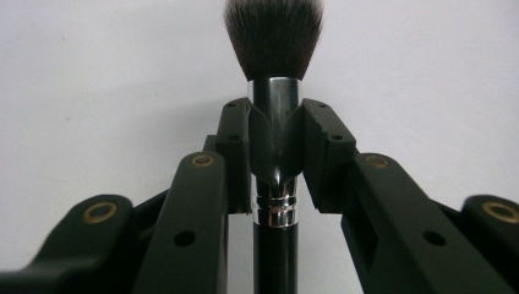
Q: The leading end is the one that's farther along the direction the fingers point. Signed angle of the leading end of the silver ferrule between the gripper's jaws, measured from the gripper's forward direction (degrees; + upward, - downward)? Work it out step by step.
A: Ends: upper (277, 77); lower (276, 227)
Axis, lower to upper (right, down, forward): [0.01, -1.00, 0.06]
Fingers: [0.00, -0.30, 0.95]
Result: 69
